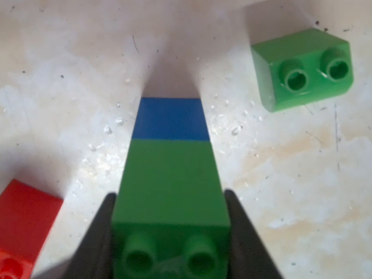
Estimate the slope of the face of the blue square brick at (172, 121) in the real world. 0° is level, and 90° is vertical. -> 90°.
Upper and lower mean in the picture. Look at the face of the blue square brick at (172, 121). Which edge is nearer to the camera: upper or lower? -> The lower edge.
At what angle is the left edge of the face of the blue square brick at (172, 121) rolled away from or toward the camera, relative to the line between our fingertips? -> 1° toward the camera.
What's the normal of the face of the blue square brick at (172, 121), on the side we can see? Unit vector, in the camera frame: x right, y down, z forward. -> [0.06, -0.86, -0.50]
